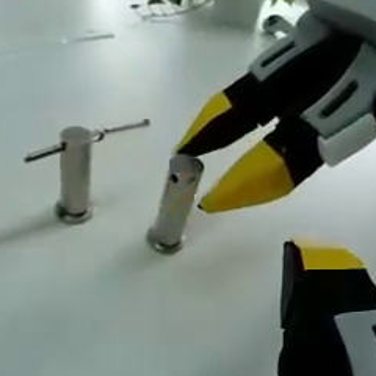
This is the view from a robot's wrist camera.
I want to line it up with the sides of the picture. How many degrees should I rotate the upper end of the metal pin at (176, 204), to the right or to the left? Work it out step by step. Ends: upper (189, 156); lower (161, 253)
Result: Turn it 16 degrees left.
